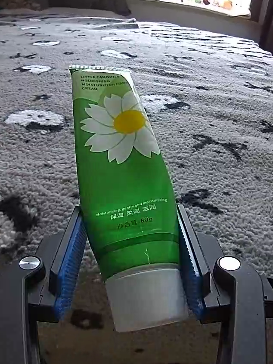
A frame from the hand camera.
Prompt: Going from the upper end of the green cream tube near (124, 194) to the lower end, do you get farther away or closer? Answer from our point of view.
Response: closer

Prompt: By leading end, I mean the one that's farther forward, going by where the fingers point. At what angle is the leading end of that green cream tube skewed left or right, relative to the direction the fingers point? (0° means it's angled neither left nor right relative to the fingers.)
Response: 13 degrees left

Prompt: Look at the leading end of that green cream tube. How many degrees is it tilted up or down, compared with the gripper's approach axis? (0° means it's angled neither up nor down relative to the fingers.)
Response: 33 degrees up

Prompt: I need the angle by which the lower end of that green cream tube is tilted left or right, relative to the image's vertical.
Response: 13 degrees right

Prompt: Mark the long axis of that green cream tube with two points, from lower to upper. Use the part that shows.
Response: (156, 327) and (95, 60)

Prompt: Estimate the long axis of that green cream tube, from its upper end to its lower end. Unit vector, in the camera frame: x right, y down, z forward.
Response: (0.21, 0.80, -0.56)

